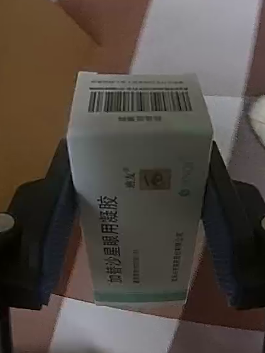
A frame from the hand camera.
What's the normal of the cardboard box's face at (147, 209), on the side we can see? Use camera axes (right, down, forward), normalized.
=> [0.01, 0.69, -0.73]
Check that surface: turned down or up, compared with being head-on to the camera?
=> Down.
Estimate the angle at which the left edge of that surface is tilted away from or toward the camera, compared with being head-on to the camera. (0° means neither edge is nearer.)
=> Toward the camera by 4 degrees.
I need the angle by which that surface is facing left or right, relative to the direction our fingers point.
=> Right by 1 degree.
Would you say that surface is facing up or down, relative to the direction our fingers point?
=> Down.
